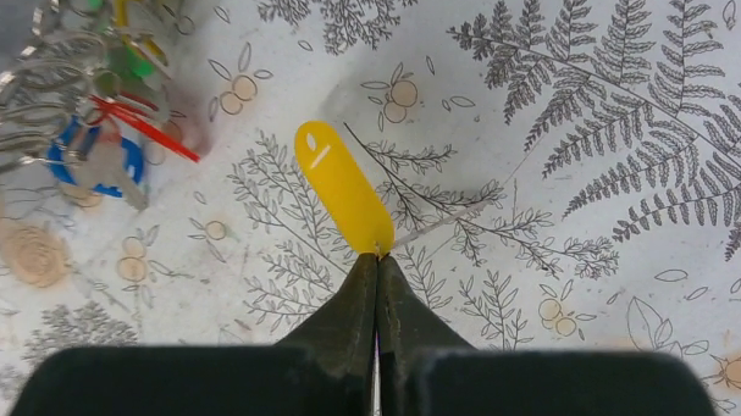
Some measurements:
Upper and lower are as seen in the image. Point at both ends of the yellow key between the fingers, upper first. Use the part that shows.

(302, 124) and (384, 255)

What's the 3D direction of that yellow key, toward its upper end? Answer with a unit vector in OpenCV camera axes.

x=-0.53, y=-0.84, z=0.15

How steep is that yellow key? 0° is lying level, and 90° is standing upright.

17 deg

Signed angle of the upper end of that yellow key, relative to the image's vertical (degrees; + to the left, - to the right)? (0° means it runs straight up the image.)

32

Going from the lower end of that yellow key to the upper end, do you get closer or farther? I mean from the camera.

Farther

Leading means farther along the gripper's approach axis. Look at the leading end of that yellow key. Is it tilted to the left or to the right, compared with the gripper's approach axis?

Left

